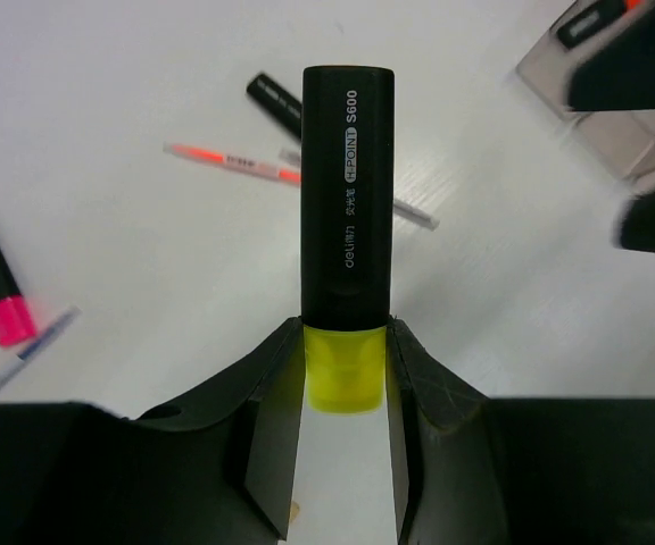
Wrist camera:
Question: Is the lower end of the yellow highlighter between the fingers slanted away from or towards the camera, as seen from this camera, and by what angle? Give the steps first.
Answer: Ends: lower (344, 412); upper (346, 66)
Axis, upper to lower (right, down, forward): x=0.01, y=0.96, z=0.29
Result: 15° away from the camera.

